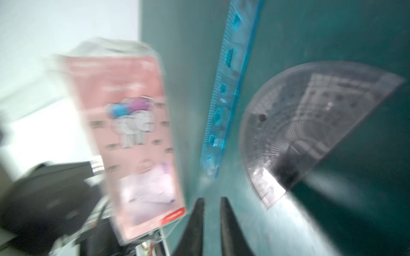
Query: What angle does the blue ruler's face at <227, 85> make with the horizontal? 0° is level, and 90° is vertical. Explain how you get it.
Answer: Normal (right, down, forward): (-0.82, 0.05, -0.57)
Up: (-0.82, 0.04, -0.56)
Result: 0°
